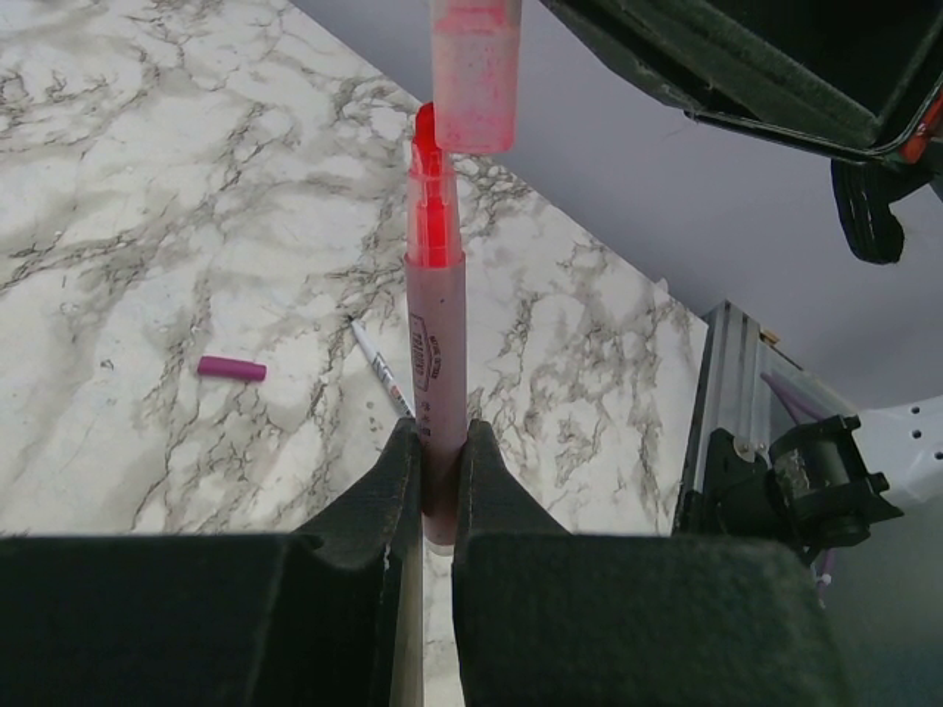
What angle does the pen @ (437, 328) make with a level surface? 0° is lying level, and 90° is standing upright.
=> 55°
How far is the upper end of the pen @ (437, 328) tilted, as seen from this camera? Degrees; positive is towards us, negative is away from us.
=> 33
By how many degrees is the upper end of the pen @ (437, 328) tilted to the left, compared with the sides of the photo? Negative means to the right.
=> 2
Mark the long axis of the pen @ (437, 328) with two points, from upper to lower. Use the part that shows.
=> (430, 103) and (444, 545)
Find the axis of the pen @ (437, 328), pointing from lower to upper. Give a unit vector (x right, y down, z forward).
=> (0.00, -0.86, -0.51)
